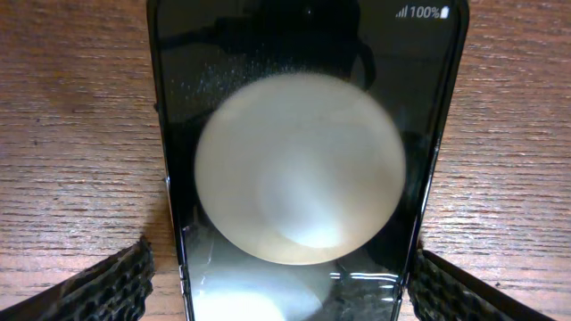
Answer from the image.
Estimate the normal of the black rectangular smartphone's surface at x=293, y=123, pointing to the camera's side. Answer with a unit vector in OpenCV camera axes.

(0.00, 0.29, -0.96)

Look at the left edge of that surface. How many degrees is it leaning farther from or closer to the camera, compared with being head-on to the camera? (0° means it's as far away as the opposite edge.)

2° closer

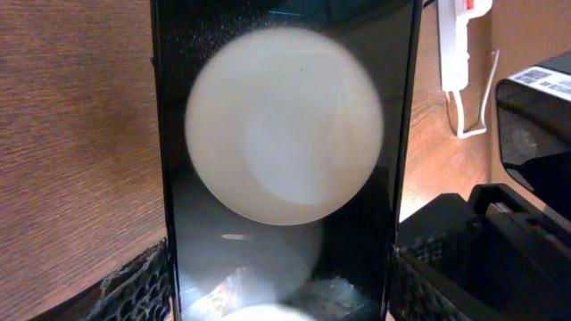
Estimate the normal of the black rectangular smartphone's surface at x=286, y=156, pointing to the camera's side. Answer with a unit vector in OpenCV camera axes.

(0.08, 0.22, -0.97)

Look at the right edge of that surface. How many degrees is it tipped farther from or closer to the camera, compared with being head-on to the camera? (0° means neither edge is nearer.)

5° farther

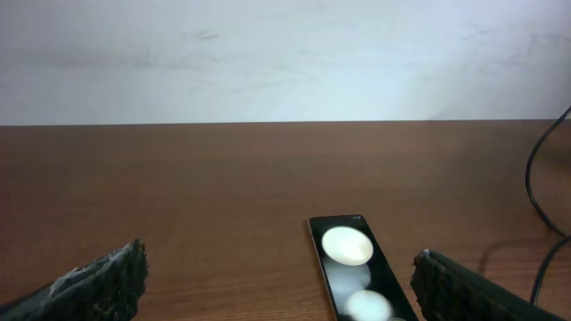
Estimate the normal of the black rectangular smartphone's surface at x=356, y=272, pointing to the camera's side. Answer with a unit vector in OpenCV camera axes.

(0.05, -0.84, -0.55)

